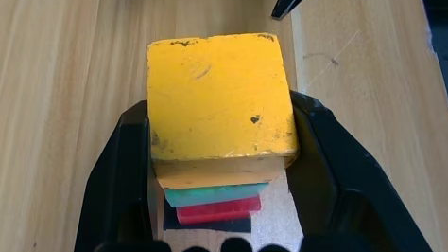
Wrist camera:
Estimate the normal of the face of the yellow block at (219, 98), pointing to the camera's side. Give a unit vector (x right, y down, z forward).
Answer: (0.05, -0.34, -0.94)
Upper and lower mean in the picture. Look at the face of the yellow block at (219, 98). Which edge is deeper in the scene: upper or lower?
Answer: The upper edge
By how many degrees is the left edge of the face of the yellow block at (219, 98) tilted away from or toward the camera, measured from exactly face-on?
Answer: Toward the camera by 2°
